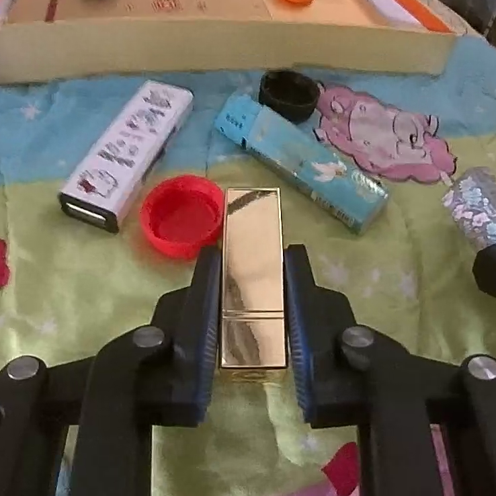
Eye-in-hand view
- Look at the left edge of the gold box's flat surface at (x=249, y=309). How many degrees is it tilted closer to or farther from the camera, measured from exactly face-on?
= 4 deg farther
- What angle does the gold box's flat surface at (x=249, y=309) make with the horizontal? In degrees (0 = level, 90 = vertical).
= 14 deg
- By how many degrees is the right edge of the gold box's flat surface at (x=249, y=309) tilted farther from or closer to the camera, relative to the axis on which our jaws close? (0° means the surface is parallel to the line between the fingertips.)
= 4 deg closer
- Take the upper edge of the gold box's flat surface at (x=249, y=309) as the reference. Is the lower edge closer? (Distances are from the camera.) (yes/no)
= Yes
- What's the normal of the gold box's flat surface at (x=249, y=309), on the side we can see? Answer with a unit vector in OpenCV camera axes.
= [-0.06, -0.42, -0.90]
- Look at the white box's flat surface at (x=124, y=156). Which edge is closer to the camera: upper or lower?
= Lower
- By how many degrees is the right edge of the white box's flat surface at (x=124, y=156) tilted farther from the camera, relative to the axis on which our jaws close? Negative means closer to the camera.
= 9
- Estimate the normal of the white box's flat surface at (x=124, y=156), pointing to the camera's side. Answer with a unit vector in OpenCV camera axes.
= [0.15, -0.53, -0.83]
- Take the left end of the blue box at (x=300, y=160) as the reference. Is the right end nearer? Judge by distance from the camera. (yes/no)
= Yes
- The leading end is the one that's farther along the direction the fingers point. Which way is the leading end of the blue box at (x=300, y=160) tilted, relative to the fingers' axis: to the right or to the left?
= Left
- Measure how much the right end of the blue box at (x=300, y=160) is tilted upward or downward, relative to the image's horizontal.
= 37 deg down
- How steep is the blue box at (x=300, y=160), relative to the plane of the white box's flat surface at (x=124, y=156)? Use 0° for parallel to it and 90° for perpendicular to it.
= 1 deg
